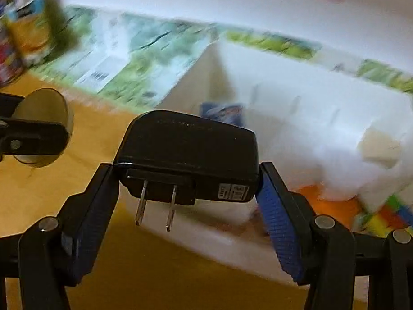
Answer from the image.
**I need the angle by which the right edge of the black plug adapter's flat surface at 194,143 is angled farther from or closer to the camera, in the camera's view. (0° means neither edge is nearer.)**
farther by 2 deg

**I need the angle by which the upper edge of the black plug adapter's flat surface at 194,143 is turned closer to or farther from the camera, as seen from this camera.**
farther by 34 deg

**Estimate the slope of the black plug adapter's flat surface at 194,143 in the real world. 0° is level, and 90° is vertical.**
5 deg

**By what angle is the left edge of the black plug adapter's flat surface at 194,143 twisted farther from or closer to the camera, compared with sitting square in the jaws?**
0 deg

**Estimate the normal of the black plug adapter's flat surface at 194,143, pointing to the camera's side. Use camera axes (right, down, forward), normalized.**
[0.07, -0.53, -0.84]

